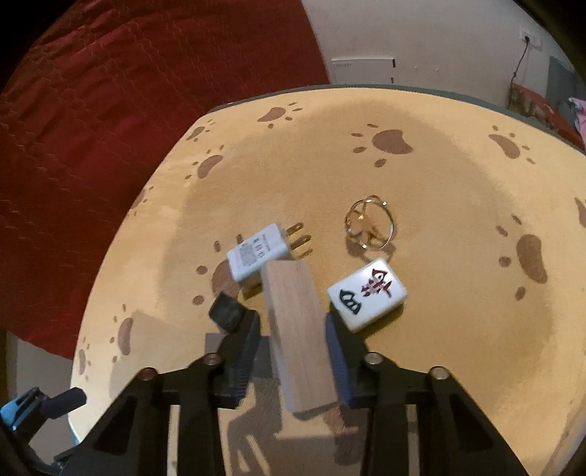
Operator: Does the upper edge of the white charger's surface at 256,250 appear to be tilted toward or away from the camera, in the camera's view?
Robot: Away from the camera.
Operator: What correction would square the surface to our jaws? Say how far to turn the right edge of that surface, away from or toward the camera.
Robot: Turn it 21 deg away from the camera.
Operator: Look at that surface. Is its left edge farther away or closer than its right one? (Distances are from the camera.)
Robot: Farther away.
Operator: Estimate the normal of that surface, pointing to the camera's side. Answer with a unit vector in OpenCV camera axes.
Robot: (-0.36, -0.49, -0.80)
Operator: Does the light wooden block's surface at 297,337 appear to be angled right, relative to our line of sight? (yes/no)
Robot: Yes.
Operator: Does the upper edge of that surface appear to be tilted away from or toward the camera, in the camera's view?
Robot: Away from the camera.
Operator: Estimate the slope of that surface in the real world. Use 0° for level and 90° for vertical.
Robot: 32 deg.
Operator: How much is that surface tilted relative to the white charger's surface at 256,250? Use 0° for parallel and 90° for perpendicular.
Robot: 35 deg.
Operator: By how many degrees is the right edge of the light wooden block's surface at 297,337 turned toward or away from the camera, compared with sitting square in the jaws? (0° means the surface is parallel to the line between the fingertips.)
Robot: 14 deg away from the camera.
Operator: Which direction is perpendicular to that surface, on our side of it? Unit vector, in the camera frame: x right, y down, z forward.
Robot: (0.24, -0.58, -0.78)
